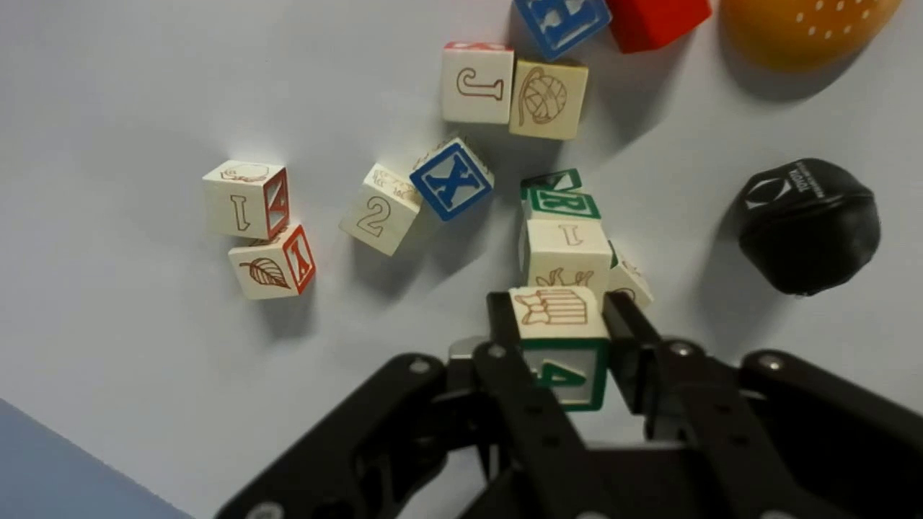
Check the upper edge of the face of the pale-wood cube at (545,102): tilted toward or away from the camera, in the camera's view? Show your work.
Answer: Normal (right, down, forward): [-0.07, 0.49, -0.87]
Result: Toward the camera
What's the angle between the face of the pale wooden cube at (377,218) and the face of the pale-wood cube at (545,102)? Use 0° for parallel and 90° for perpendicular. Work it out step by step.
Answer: Normal (right, down, forward): [-0.07, 0.47, -0.88]
Other normal: [-0.07, 0.49, -0.87]
Result: 1°
